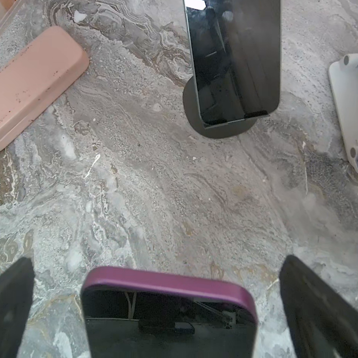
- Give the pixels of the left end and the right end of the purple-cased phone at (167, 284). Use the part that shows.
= (84, 272) and (255, 296)
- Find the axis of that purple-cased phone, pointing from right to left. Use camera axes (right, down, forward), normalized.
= x=-1.00, y=-0.06, z=0.07
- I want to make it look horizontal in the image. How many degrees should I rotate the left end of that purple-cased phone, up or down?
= Turn it down by 8°
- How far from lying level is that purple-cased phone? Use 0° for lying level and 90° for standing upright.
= 1°
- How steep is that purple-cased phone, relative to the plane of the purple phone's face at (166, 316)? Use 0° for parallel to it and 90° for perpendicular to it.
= 0°
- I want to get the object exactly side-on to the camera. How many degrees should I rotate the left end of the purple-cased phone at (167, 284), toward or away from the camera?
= Turn it toward the camera by 5°
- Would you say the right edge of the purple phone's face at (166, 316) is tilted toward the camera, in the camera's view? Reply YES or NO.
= YES
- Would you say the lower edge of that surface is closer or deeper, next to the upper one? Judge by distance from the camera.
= Deeper
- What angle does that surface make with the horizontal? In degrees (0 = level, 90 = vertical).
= 41°
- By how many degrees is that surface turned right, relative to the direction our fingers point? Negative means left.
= -10
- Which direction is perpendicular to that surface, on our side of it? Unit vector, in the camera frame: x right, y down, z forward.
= x=-0.08, y=0.52, z=-0.85
